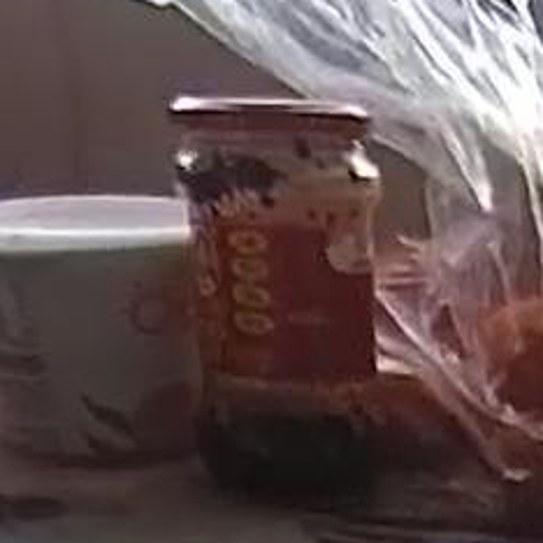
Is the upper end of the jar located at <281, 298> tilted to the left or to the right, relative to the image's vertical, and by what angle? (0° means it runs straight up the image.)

1 degree to the left.

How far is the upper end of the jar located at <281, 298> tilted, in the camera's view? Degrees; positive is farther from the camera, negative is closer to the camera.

-12

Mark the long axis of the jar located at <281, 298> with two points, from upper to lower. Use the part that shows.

<273, 99> and <282, 500>

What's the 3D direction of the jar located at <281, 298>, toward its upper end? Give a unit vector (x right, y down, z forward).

(0.02, -0.98, -0.18)

